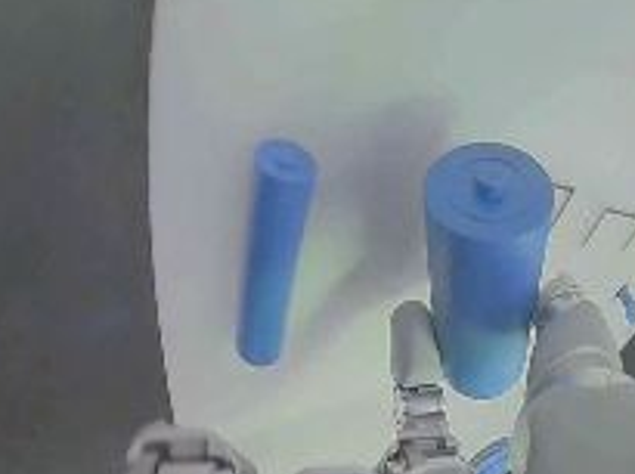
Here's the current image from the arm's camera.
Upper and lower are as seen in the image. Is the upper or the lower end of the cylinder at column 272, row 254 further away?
Lower.
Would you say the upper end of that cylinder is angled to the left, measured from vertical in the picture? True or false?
False.
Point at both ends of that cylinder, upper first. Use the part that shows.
column 293, row 143 and column 258, row 365
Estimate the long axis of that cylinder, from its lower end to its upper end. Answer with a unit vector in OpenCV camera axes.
(0.23, -0.80, -0.55)
